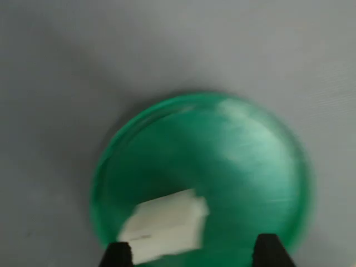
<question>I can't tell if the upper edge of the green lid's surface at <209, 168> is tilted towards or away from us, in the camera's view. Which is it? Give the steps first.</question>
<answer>Normal (right, down, forward): [-0.01, 0.28, -0.96]
Result: Towards</answer>
